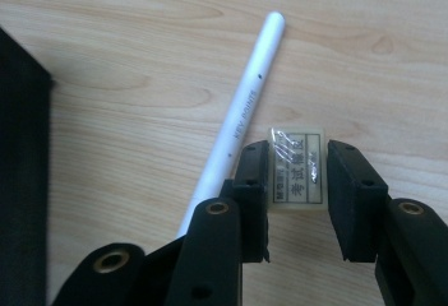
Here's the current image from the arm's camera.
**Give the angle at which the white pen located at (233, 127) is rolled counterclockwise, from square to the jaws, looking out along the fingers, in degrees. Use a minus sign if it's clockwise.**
-23

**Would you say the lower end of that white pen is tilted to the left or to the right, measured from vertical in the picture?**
left

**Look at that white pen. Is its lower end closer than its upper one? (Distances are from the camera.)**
yep

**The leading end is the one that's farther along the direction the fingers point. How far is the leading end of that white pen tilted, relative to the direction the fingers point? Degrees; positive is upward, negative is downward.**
51

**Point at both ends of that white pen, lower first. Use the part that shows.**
(185, 239) and (281, 14)

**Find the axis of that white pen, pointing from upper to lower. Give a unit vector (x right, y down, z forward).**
[-0.37, 0.88, -0.28]

